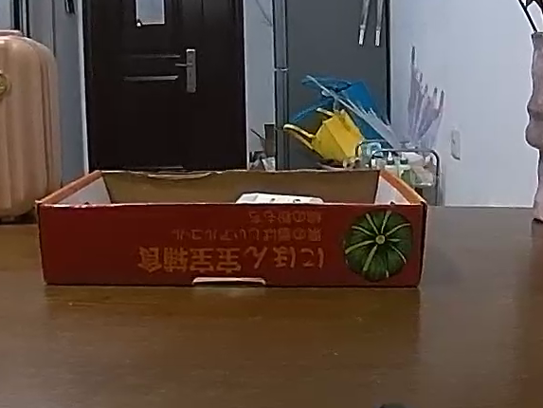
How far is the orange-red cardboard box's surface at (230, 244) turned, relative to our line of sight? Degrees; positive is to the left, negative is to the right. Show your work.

Normal (right, down, forward): [0.00, 0.21, -0.98]
Result: 3

